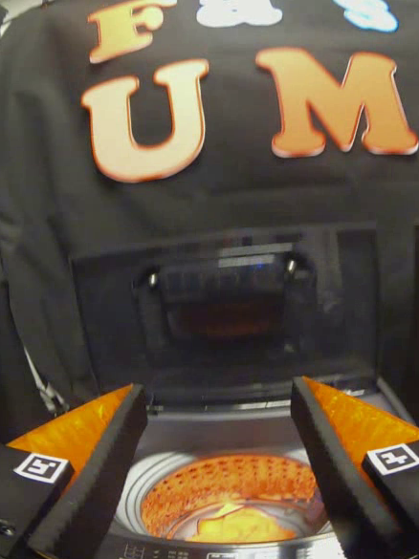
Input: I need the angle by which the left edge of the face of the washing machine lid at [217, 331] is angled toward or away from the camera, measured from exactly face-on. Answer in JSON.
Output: {"direction": "away", "degrees": 4}
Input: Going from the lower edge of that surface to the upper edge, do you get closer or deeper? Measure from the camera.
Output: closer
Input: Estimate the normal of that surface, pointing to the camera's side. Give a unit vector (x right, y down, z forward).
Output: (-0.10, 0.21, -0.97)
